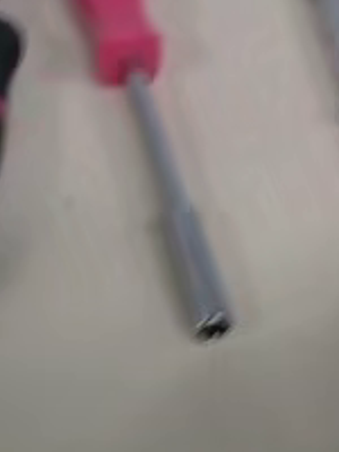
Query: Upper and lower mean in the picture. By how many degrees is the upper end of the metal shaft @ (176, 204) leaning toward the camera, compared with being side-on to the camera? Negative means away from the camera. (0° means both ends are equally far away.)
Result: -39
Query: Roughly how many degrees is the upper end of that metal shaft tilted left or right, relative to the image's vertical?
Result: 18° left
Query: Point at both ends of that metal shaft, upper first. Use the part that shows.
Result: (133, 70) and (218, 336)
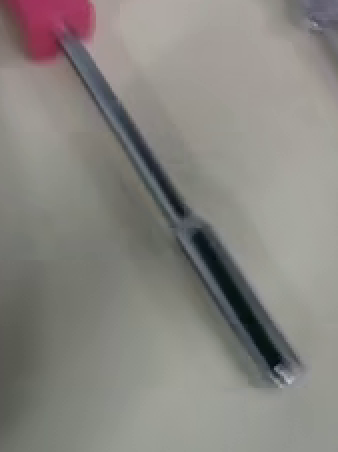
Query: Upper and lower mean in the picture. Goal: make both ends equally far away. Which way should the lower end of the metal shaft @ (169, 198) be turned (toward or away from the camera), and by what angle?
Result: turn it 18° away from the camera
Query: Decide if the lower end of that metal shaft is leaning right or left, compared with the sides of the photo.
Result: right
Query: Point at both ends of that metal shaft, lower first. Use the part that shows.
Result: (290, 383) and (62, 34)
